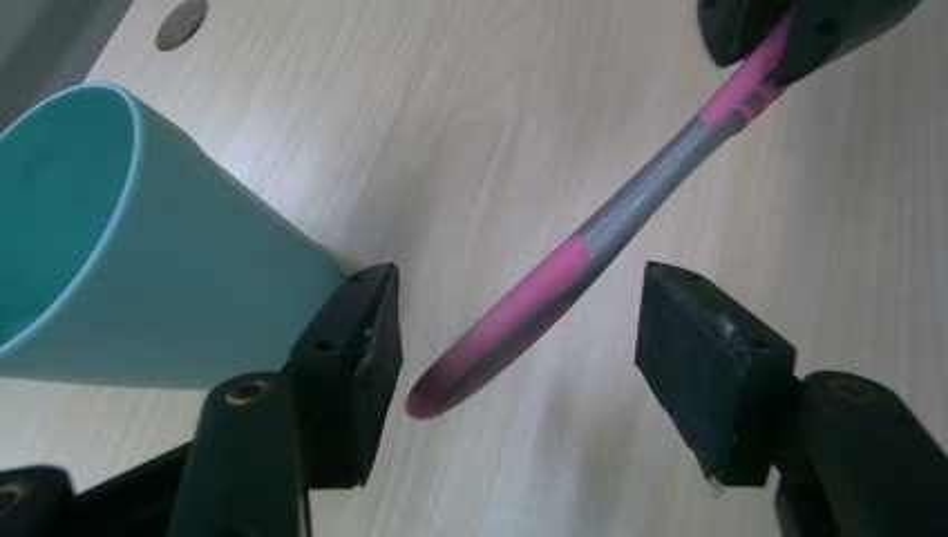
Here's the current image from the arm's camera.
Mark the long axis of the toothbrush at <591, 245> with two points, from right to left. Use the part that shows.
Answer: <806, 31> and <416, 420>
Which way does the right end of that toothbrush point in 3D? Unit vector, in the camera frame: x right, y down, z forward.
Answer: x=0.71, y=-0.71, z=-0.01
